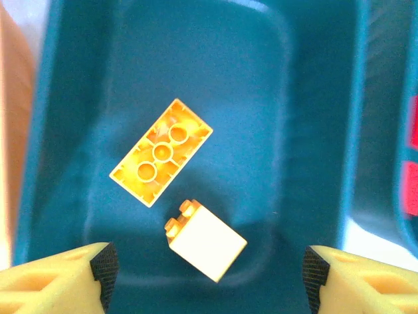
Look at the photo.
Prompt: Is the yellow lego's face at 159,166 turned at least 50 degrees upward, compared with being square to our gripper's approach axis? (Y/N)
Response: N

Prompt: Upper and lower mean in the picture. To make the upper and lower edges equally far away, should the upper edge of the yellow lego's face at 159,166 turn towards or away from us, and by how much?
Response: 0 degrees

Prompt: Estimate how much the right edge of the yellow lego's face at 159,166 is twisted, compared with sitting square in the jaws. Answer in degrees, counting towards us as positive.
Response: -12

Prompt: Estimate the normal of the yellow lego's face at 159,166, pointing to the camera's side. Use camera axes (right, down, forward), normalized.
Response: x=0.20, y=-0.04, z=-0.98

